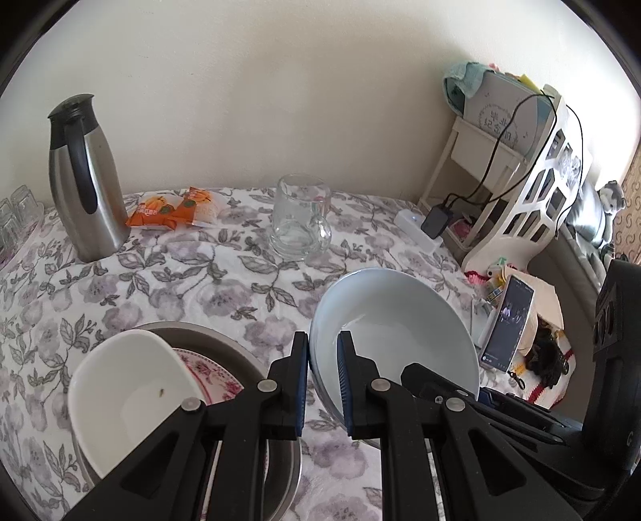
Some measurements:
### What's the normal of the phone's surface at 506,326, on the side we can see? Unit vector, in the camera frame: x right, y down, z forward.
(-0.08, -0.16, -0.98)

